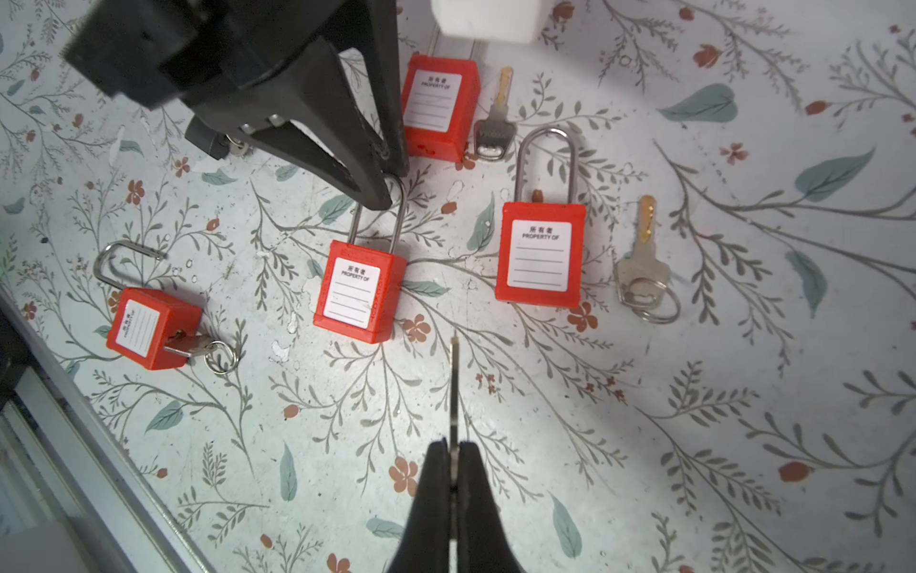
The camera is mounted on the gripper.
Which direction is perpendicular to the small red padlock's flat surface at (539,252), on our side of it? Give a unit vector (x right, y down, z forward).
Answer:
[-0.22, -0.09, -0.97]
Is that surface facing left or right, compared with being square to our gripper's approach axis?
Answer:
left
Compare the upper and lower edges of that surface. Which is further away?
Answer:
upper
